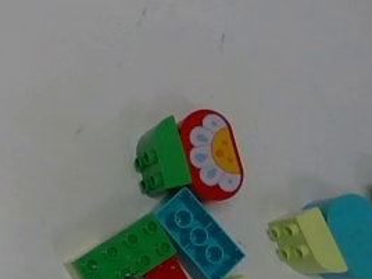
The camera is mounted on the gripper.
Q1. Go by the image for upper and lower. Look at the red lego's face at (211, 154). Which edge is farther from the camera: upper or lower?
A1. Upper.

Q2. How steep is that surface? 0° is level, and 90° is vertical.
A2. 1°.

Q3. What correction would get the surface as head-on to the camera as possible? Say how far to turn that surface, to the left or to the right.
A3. Turn it 28° left.

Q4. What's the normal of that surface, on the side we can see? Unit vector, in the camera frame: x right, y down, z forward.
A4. (0.43, -0.25, -0.87)

